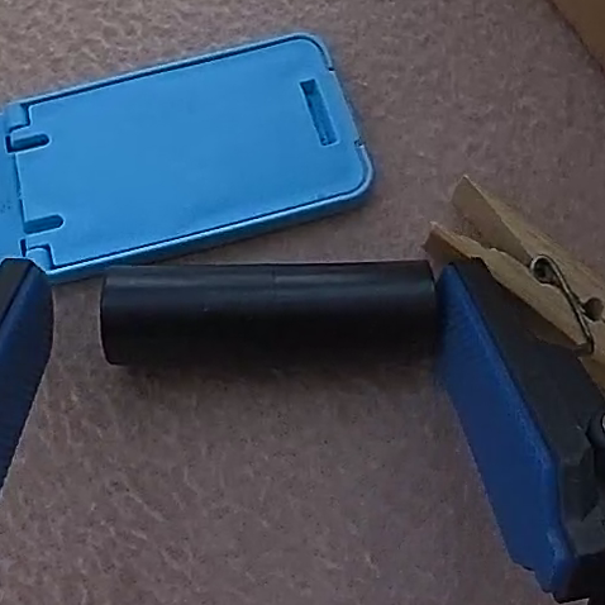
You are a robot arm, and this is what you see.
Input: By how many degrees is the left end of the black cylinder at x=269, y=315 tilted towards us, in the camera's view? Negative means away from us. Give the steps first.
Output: Ends: left x=100, y=318; right x=438, y=305
Axis, right to left (right, down, forward): x=-1.00, y=0.04, z=-0.06
Result: 1
